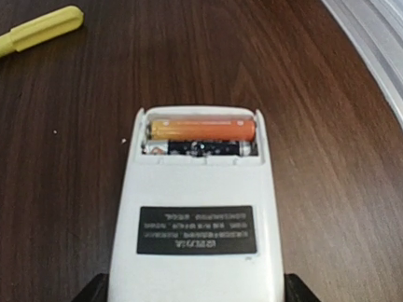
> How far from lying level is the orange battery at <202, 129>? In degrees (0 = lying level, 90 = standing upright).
3 degrees.
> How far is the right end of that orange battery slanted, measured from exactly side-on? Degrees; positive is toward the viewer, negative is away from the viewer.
-2
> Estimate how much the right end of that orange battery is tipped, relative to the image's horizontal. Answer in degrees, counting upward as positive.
0
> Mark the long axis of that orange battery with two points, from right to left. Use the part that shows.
<255, 130> and <150, 129>
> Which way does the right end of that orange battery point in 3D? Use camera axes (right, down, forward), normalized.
[1.00, 0.00, 0.02]
